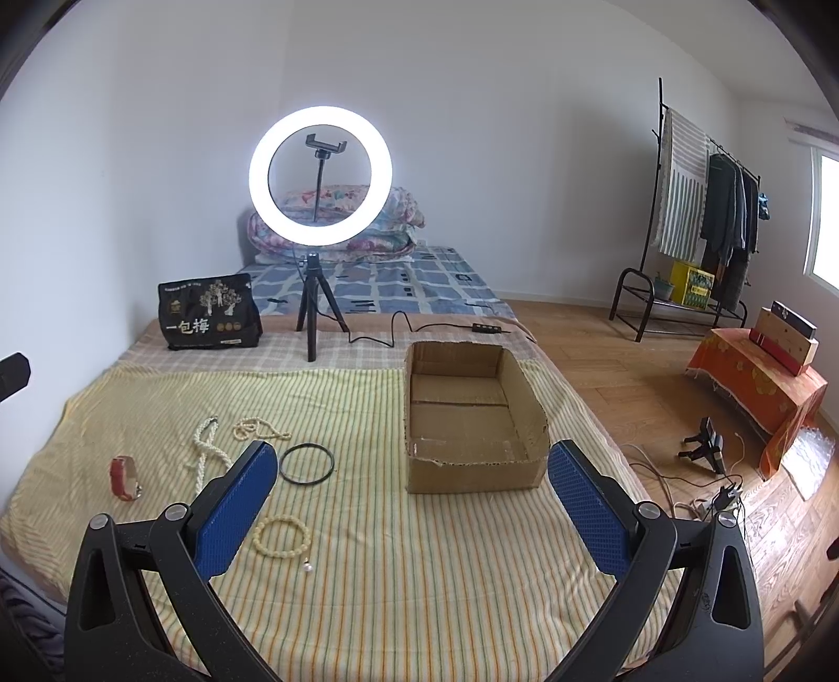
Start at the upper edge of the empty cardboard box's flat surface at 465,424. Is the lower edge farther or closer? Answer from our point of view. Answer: Closer
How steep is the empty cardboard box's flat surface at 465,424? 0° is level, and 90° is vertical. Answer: 2°
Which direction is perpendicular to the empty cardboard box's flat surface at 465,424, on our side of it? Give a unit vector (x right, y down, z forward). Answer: x=0.04, y=-0.89, z=-0.46
